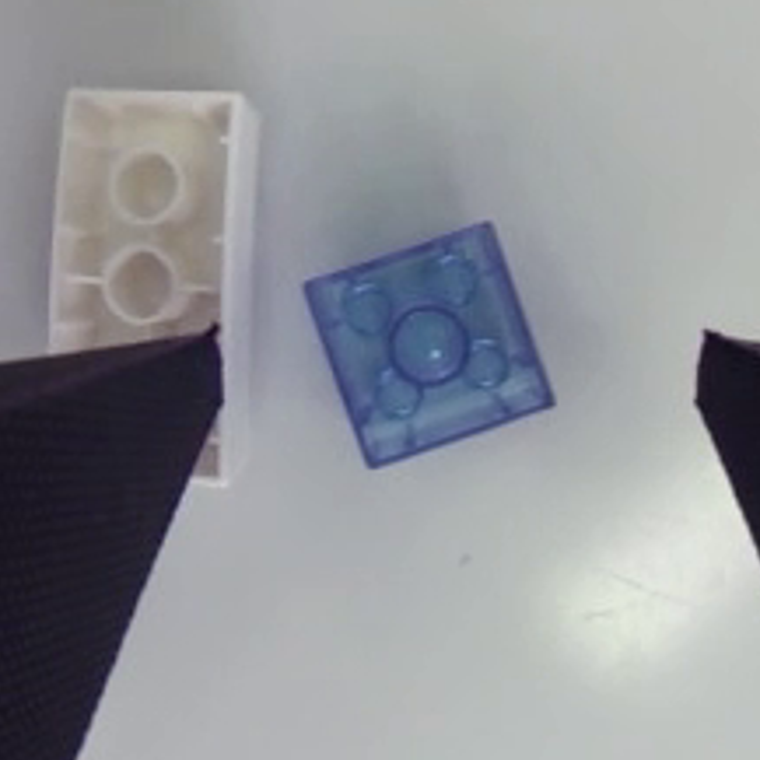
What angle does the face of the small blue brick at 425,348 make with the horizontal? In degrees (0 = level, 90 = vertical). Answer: 2 deg
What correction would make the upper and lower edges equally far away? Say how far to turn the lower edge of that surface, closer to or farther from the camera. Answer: turn it closer to the camera by 2 deg
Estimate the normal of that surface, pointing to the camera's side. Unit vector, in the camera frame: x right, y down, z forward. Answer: [-0.04, 0.08, -1.00]
